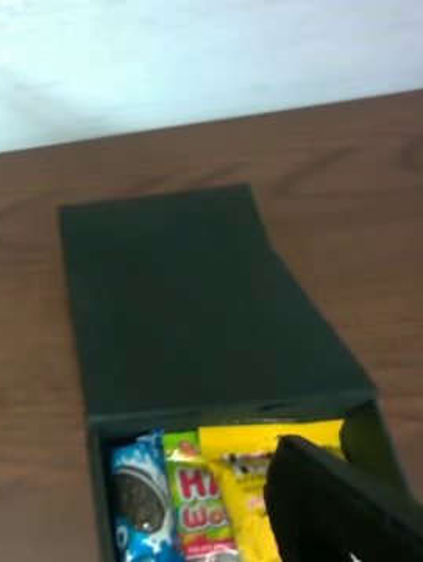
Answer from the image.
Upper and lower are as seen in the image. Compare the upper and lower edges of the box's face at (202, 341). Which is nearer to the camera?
The lower edge.

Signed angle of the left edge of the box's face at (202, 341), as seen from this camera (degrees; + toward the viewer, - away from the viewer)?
8

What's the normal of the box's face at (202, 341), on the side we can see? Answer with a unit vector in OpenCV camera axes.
[0.09, -0.78, -0.61]

